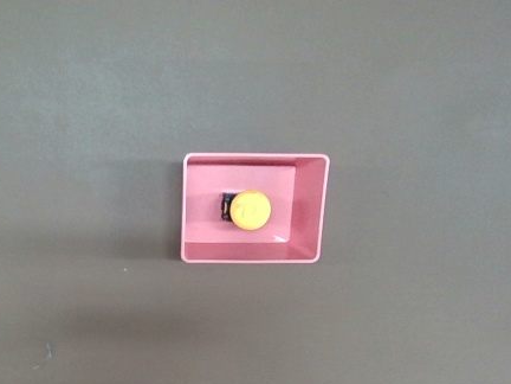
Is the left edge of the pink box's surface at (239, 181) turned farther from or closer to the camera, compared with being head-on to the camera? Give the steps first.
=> Normal (right, down, forward): x=0.27, y=0.08, z=-0.96
Result: closer
